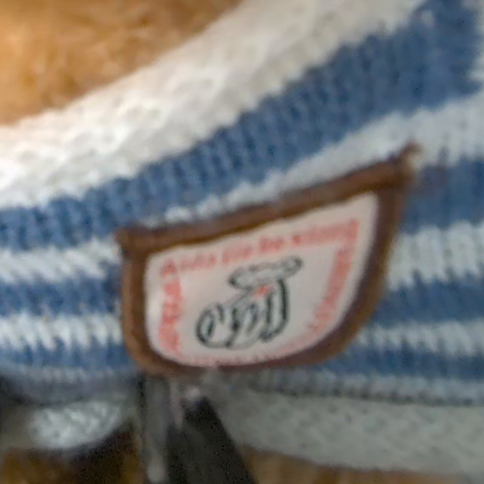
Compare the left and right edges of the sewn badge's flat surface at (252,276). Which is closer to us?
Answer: left
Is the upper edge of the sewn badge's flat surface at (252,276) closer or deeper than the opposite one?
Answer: closer
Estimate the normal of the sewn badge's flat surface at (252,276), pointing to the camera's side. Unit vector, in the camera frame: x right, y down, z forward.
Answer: x=0.35, y=0.63, z=-0.69
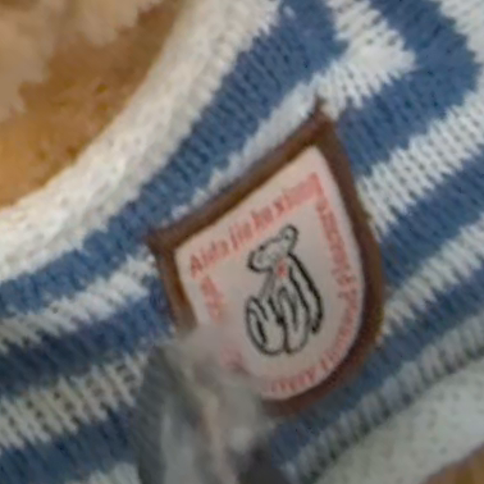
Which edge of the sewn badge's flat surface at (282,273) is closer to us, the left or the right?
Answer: left
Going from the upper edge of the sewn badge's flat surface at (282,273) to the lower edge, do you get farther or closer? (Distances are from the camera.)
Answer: farther
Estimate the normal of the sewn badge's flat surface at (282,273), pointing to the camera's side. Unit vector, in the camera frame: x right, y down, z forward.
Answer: x=0.45, y=0.36, z=-0.82
